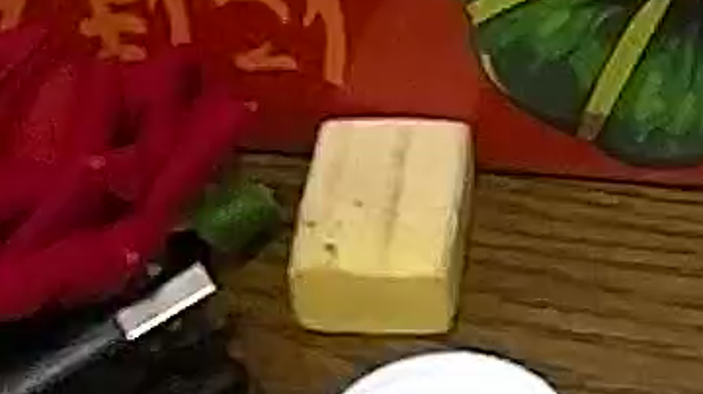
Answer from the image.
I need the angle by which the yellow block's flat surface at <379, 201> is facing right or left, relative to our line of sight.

left by 6 degrees

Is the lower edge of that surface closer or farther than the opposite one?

closer

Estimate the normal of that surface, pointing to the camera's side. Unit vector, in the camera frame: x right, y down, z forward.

x=-0.09, y=-0.72, z=-0.69

